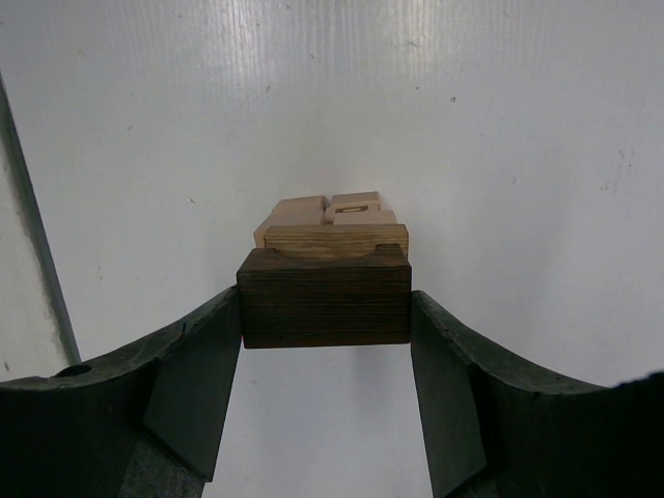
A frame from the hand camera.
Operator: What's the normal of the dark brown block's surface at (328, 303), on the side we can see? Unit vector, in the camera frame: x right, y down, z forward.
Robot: [-0.03, 0.20, -0.98]
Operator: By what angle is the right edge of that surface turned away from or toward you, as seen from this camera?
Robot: 2 degrees toward
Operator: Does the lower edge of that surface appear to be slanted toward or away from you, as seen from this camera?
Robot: away
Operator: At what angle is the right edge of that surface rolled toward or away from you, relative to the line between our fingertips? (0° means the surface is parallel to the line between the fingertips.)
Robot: 0 degrees
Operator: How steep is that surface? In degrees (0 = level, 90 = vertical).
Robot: 8 degrees
